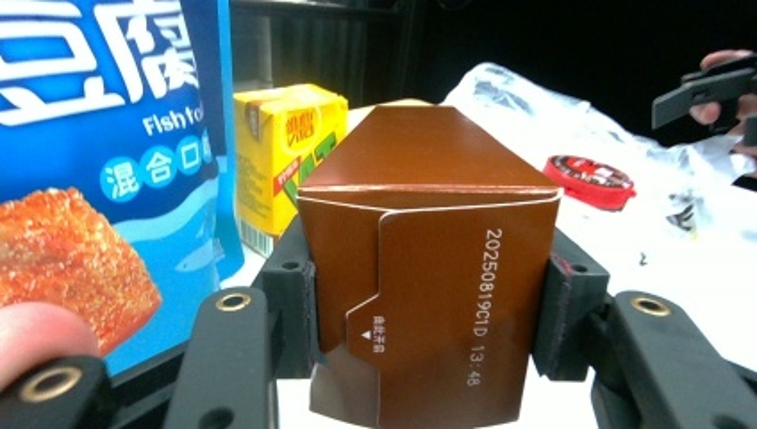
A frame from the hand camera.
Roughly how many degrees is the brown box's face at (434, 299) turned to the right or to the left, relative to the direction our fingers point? 0°.
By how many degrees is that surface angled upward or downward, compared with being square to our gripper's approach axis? Down by 4°.
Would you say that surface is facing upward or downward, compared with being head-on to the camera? Down.
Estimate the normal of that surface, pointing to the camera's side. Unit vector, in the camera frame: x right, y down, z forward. x=0.00, y=0.37, z=-0.93
